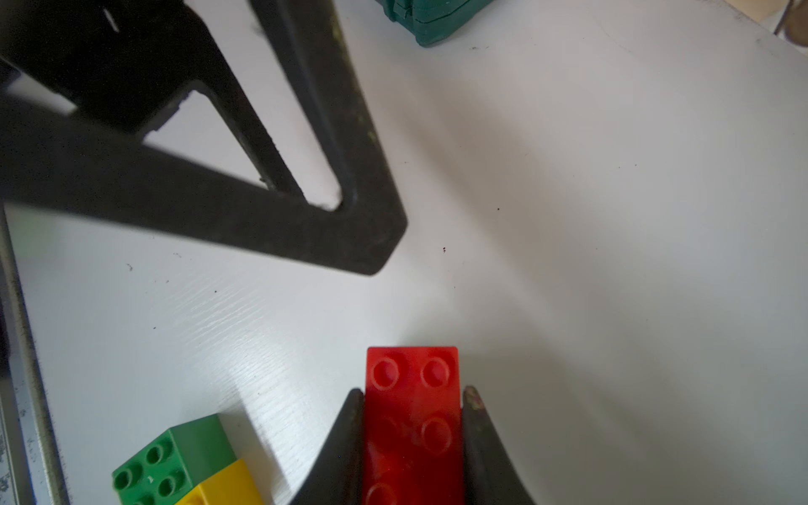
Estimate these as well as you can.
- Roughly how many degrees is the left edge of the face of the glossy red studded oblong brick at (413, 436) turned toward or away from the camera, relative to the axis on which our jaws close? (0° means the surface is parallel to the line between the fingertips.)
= away from the camera by 5 degrees
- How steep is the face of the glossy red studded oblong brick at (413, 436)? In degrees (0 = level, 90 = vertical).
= 7 degrees
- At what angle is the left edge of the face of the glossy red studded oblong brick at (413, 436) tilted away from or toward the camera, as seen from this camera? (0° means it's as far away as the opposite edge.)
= away from the camera by 5 degrees
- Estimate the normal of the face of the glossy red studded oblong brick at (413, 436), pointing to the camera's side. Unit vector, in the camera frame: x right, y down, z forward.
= [-0.11, -0.32, -0.94]
